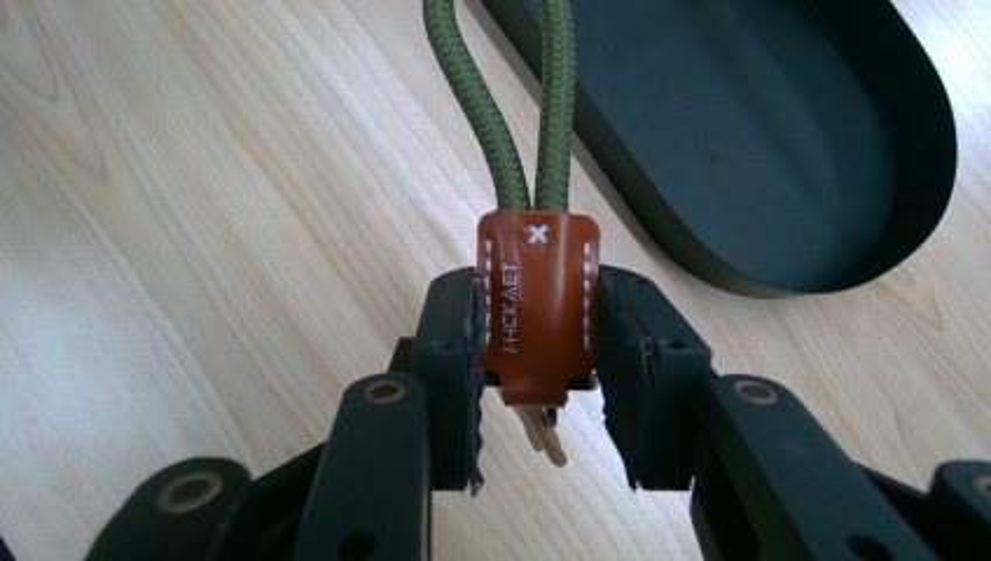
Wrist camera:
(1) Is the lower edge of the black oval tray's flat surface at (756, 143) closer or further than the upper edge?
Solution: closer
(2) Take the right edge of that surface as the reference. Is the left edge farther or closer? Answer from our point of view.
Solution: closer
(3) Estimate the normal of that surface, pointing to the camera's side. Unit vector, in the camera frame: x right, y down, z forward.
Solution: x=0.12, y=-0.14, z=-0.98
